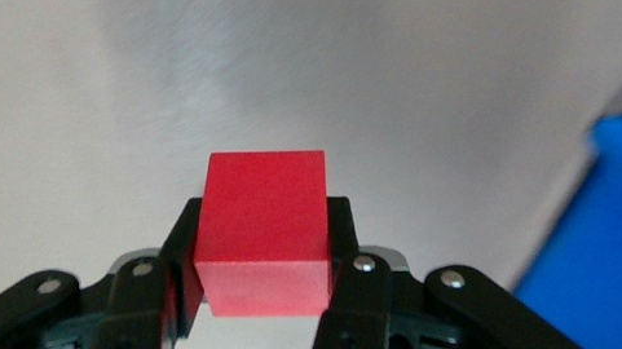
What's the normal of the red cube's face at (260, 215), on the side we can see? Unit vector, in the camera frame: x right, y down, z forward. (-0.02, -0.64, -0.77)
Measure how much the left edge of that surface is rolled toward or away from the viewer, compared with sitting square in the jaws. 2° away.
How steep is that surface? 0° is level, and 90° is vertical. 89°.
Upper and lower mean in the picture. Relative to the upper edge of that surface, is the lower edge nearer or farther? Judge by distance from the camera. Nearer.
